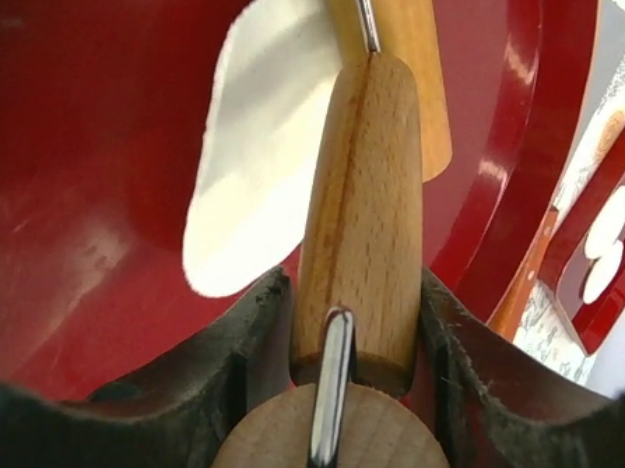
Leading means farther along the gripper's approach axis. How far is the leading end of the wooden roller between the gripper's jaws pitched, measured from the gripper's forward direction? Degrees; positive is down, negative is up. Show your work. Ends: upper [371, 55]; lower [363, 395]
Axis, lower to upper (right, down, forward): [0.08, -0.78, 0.62]
Fingers: [0.04, -0.80, 0.60]
Result: 2
